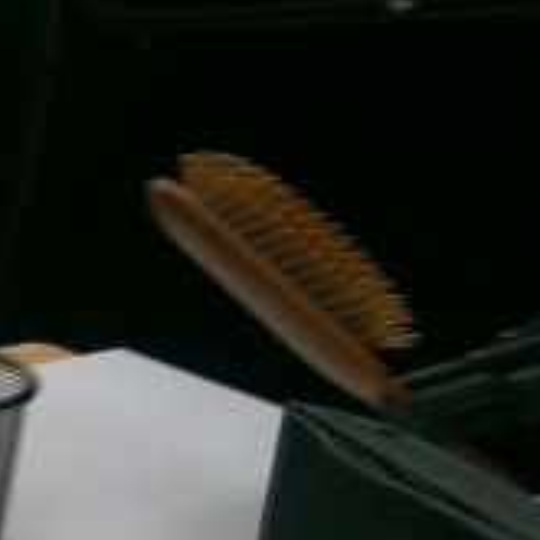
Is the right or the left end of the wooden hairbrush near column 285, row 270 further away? right
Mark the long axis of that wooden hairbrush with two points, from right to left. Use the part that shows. column 409, row 390 and column 172, row 162
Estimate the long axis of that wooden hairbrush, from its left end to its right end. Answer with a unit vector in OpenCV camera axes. [0.66, 0.72, 0.20]
